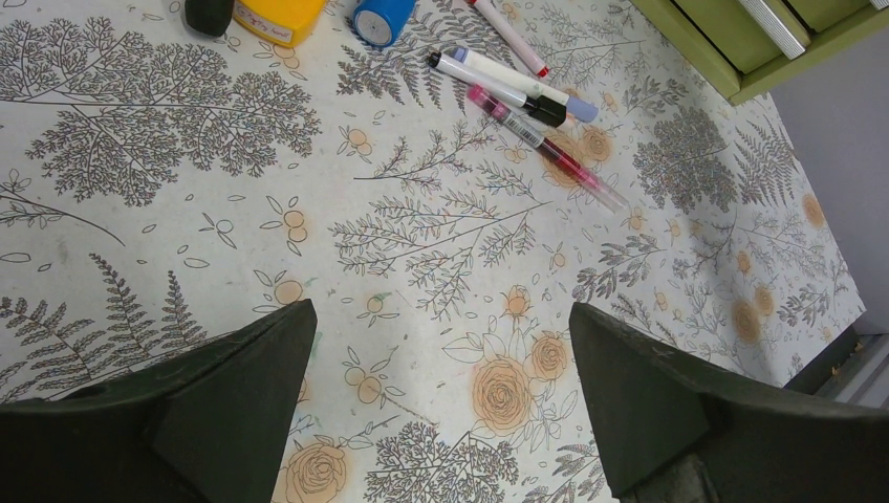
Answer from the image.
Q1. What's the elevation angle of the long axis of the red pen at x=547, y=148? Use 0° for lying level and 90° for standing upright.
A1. 1 degree.

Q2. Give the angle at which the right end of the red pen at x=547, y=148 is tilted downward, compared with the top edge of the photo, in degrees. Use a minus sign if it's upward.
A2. 38

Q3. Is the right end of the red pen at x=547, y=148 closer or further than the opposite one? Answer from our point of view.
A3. Further.

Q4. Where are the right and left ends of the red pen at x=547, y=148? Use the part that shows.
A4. x=625, y=209 and x=470, y=88

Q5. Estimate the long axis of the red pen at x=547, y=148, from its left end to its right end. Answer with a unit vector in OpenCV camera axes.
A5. x=0.81, y=0.50, z=0.30

